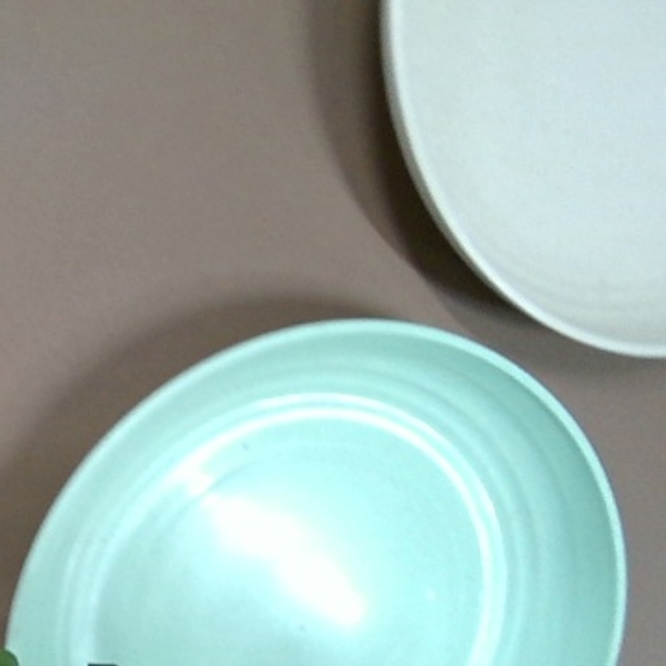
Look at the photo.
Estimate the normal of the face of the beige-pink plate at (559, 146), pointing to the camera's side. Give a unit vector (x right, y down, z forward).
(0.50, 0.02, -0.86)
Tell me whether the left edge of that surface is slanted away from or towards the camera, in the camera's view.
towards
